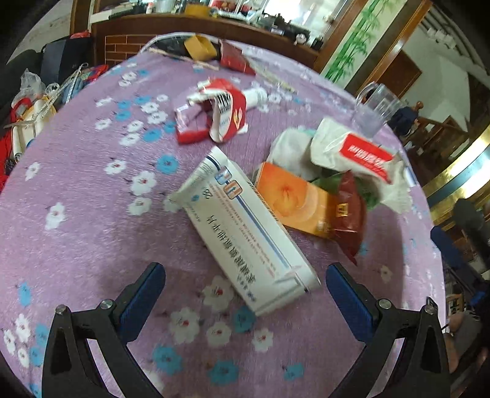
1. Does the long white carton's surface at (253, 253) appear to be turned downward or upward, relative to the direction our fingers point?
Upward
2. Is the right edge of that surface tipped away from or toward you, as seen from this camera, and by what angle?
Toward me by 10°
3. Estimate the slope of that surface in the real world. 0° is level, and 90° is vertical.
37°
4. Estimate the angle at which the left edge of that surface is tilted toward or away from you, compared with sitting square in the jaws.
Away from me by 14°
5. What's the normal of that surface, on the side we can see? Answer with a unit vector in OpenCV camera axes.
(-0.22, -0.18, -0.96)
